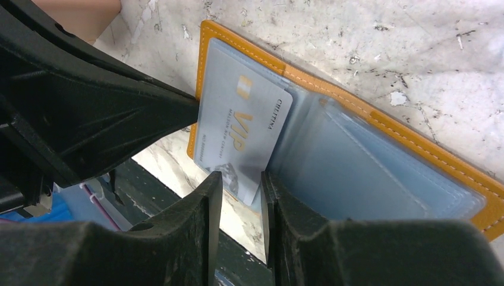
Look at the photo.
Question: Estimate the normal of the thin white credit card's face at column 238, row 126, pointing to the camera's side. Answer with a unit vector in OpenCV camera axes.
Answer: [-0.61, 0.35, -0.72]

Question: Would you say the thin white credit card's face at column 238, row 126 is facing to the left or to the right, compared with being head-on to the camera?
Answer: Left.

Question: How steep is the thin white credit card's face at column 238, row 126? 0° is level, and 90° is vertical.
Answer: 1°.

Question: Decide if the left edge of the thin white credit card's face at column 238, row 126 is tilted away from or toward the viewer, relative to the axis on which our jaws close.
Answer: Away.

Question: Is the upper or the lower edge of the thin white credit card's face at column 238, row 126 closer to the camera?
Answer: Upper.

